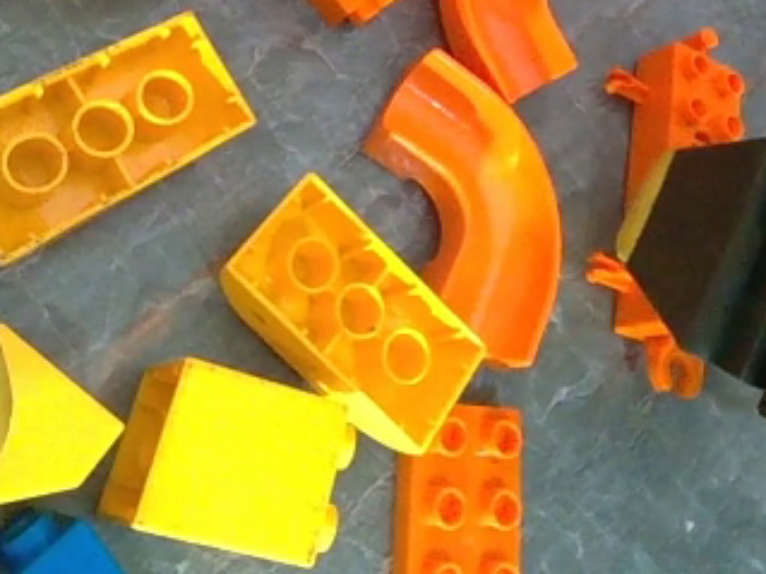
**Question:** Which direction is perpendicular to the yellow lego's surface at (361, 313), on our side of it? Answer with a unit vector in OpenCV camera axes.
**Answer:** [0.40, -0.11, -0.91]

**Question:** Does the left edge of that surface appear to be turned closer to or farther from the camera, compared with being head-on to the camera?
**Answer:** Closer

